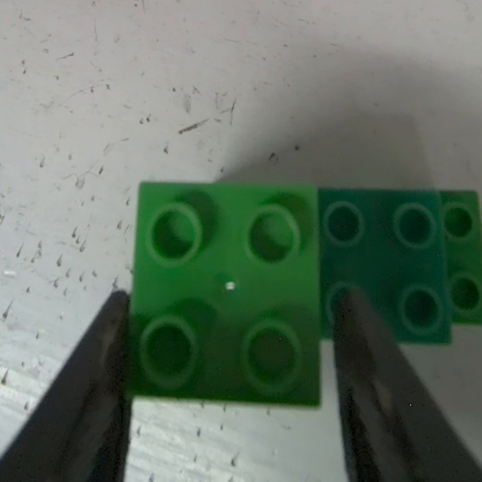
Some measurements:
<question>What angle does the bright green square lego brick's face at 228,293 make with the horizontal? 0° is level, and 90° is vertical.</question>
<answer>2 degrees</answer>
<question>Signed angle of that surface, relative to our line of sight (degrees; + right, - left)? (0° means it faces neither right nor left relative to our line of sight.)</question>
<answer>-4</answer>
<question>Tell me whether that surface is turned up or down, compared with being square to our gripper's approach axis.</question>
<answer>Up</answer>
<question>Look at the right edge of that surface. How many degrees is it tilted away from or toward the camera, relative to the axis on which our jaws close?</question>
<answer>Toward by 3 degrees</answer>
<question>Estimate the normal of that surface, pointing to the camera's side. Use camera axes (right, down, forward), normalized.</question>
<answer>[-0.04, 0.05, -1.00]</answer>
